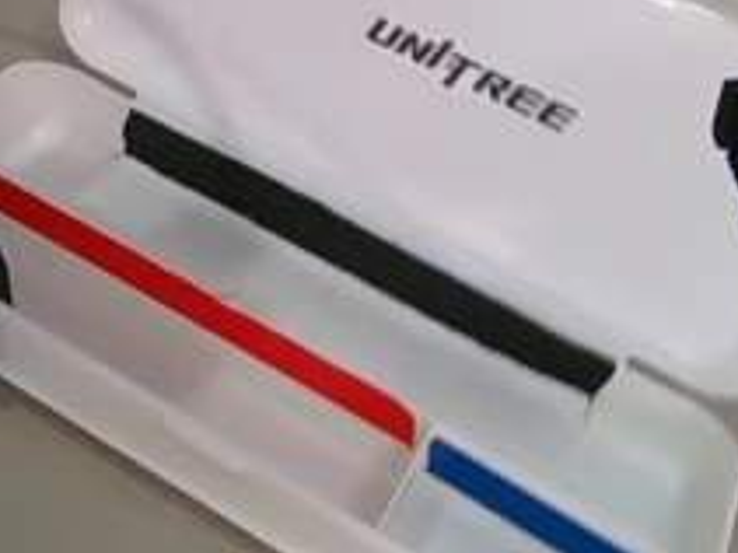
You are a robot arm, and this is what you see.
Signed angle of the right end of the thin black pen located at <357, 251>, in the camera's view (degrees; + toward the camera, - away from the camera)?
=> 1
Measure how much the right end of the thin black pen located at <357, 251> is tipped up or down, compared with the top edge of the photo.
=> down by 28 deg
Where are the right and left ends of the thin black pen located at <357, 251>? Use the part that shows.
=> <607, 385> and <124, 126>
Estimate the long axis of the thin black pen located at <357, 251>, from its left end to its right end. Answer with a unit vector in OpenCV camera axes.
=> x=0.88, y=0.47, z=0.00
